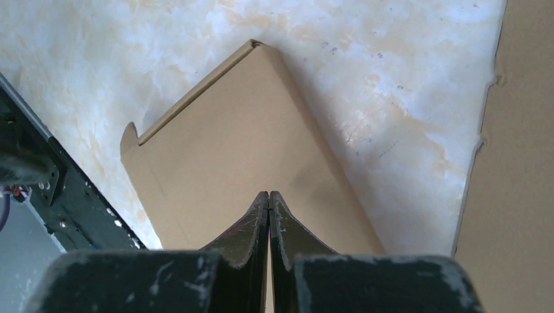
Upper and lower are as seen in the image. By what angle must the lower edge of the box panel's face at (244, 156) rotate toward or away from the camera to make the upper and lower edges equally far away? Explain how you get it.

Normal (right, down, forward): x=-0.40, y=0.18, z=-0.90
Result: Turn it toward the camera by 12 deg.

